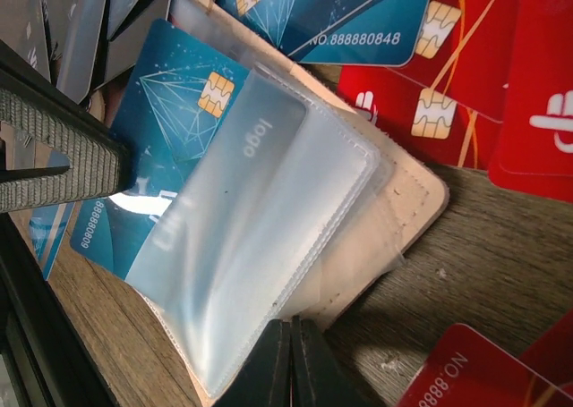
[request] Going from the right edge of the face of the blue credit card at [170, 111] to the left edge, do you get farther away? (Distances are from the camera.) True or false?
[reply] true
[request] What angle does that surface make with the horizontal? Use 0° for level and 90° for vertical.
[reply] 26 degrees
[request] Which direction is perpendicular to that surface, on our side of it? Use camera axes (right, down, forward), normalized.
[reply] [-0.27, 0.21, -0.94]
